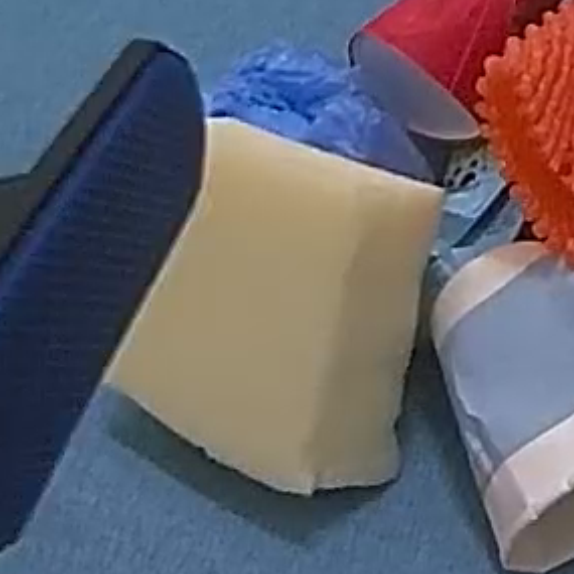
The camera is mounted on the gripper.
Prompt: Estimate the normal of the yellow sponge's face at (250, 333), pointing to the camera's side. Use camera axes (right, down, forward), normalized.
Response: x=-0.56, y=0.08, z=-0.82

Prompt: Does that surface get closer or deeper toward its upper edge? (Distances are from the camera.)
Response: Closer.

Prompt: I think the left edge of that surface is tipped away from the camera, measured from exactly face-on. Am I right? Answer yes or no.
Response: Yes.

